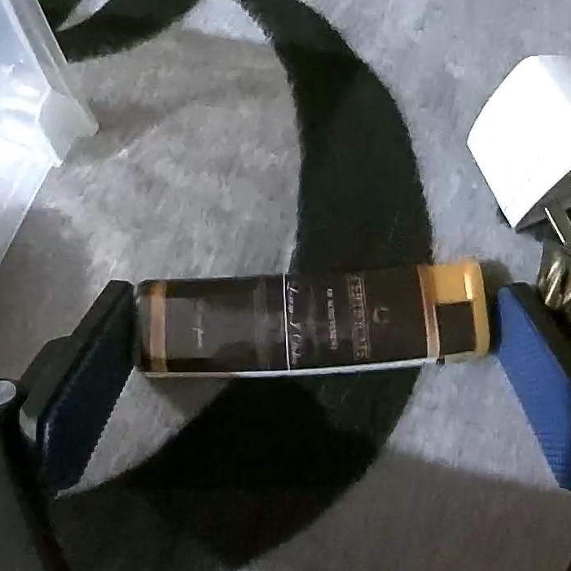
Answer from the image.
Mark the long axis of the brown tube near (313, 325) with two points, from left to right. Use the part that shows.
(138, 334) and (487, 303)
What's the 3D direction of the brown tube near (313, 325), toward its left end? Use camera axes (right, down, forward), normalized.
(-0.99, 0.08, 0.06)
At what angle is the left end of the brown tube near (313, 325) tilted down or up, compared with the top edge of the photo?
5° down
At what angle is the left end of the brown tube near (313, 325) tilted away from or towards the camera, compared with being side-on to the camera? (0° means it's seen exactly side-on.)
1° away
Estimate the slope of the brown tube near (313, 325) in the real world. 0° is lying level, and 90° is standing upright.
1°
